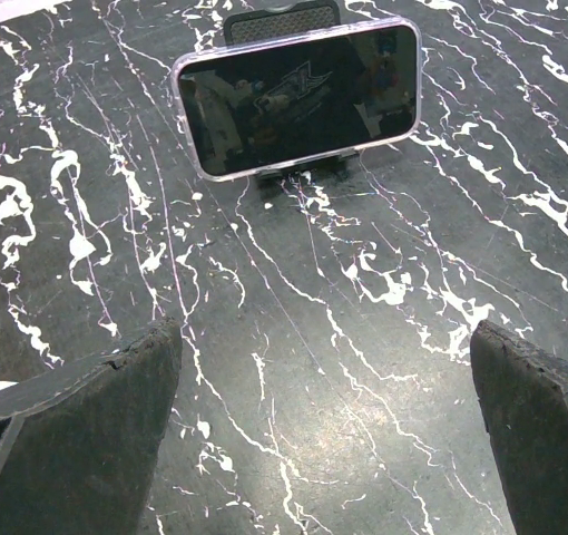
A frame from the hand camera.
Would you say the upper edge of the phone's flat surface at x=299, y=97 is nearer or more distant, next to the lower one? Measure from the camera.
nearer

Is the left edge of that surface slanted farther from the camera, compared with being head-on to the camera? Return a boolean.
false

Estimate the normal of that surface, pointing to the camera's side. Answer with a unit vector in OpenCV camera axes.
x=0.23, y=0.56, z=-0.80

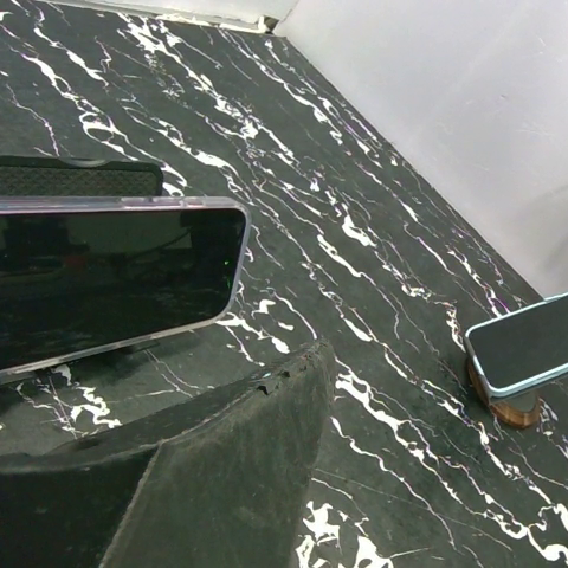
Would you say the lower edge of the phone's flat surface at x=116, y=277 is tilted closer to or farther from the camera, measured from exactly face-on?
farther from the camera

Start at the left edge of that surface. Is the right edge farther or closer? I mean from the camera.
farther

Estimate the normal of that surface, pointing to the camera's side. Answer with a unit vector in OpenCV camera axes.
x=0.68, y=0.44, z=-0.59

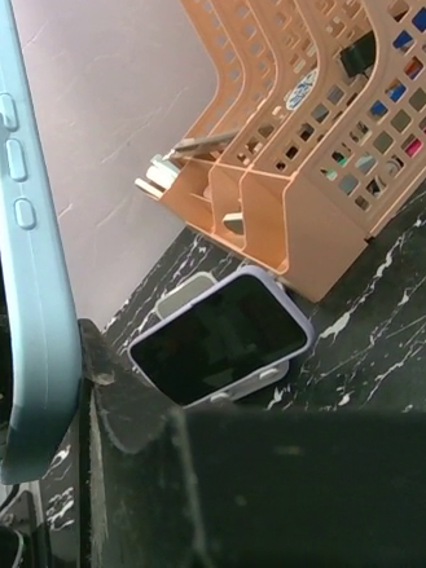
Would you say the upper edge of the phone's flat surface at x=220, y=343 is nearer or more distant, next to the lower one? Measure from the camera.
nearer

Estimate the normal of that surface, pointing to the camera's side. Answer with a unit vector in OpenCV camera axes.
x=-0.30, y=0.44, z=-0.84

